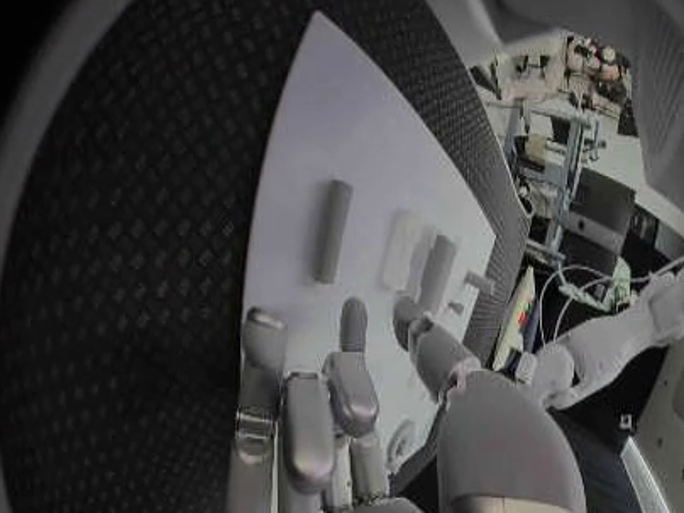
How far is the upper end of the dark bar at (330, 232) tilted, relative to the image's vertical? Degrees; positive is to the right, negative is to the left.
10
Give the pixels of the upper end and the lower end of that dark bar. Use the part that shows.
(340, 180) and (321, 283)
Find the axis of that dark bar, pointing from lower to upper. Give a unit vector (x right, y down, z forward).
(0.22, -0.97, -0.06)
